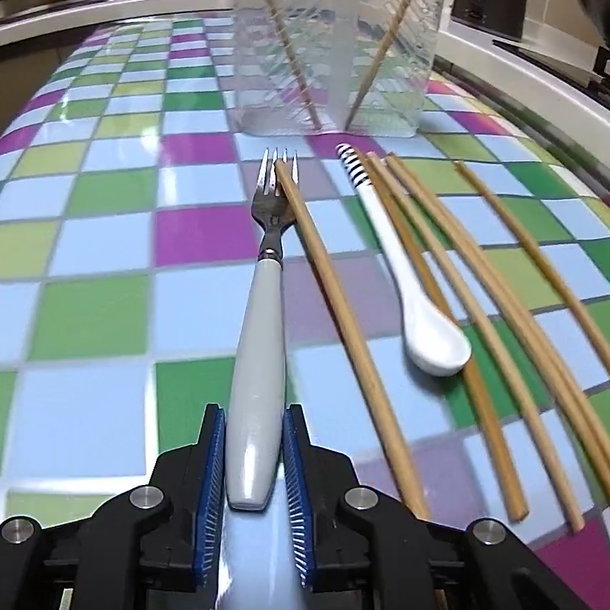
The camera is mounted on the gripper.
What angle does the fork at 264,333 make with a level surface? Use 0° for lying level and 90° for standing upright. 5 deg
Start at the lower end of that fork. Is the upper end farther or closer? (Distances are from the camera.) farther
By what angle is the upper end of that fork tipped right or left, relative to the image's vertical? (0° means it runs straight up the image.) 4 deg right
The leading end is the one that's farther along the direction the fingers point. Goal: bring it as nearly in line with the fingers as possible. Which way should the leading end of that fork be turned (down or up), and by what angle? turn it 28 deg down
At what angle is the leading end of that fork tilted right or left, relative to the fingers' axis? 5 deg right
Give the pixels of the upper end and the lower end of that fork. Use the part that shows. 276,153 and 250,512
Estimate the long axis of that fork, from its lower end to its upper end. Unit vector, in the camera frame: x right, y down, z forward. [-0.02, -0.68, 0.73]
